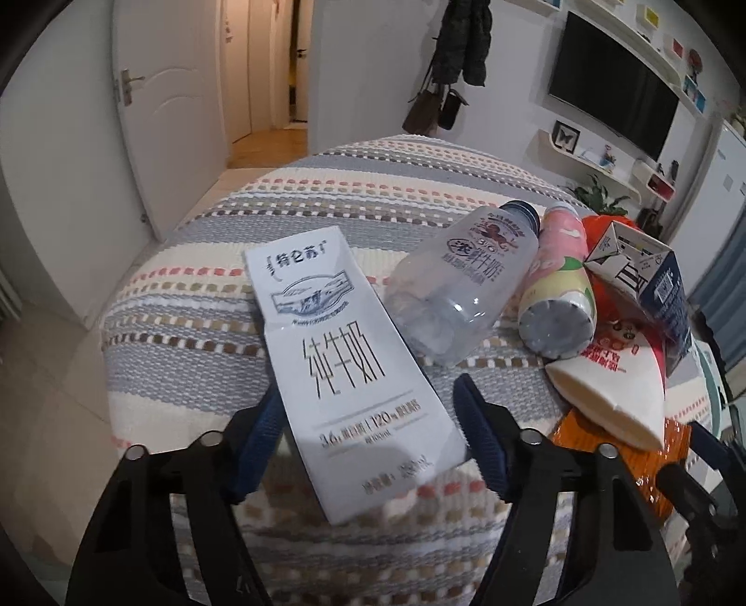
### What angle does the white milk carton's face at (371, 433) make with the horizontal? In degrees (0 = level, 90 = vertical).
9 deg

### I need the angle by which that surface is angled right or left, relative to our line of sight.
Right by 2 deg

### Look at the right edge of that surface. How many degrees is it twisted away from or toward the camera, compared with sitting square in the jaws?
Away from the camera by 1 deg

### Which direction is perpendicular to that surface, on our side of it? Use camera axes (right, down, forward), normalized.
[0.04, -0.49, -0.87]

